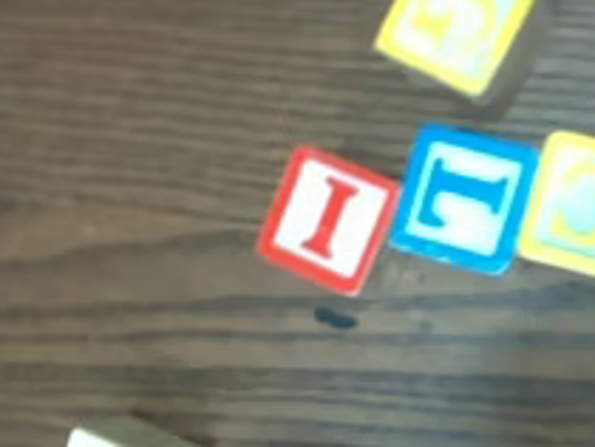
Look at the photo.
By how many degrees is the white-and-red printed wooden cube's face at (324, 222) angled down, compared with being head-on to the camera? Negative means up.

-6

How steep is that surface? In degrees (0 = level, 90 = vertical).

1 degree

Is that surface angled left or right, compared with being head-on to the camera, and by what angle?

19 degrees left

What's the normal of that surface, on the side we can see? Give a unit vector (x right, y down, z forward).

[-0.35, -0.09, -0.93]

